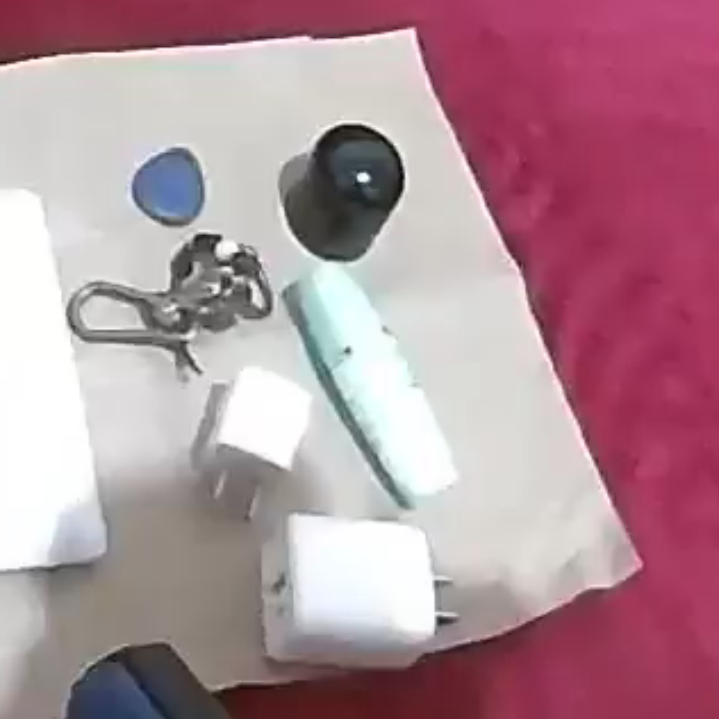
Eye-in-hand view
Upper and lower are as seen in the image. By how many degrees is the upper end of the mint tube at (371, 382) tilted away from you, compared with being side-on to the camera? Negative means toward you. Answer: 6
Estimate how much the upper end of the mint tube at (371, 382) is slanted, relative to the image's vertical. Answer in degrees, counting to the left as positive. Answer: 29
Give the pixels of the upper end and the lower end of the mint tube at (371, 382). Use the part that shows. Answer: (303, 264) and (435, 503)
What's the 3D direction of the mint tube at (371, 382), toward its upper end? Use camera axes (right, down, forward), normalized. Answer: (-0.52, -0.84, 0.12)
